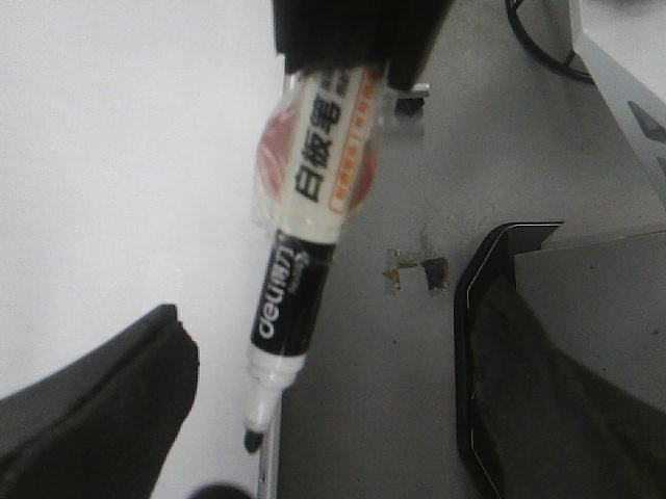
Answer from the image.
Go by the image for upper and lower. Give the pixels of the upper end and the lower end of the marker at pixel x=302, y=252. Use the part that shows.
x=350, y=62 and x=250, y=452
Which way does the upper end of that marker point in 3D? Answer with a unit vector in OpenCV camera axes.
(0.25, -0.95, -0.19)
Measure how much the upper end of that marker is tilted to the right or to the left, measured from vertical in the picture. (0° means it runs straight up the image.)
14° to the right
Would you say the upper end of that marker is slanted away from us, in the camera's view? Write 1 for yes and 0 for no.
0
